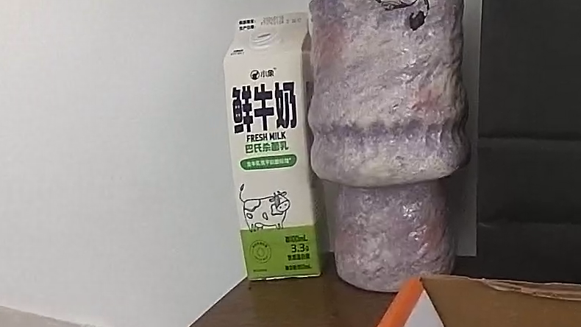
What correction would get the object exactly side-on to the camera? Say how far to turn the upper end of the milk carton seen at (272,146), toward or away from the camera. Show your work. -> Ends: upper (267,13); lower (287,279)
Axis, lower to upper (right, down, forward): (-0.09, -0.98, -0.16)
Result: turn it 8 deg away from the camera
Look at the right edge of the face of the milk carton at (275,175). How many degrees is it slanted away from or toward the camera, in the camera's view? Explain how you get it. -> Normal (right, down, forward): (-0.21, 0.18, -0.96)
Result: 14 deg toward
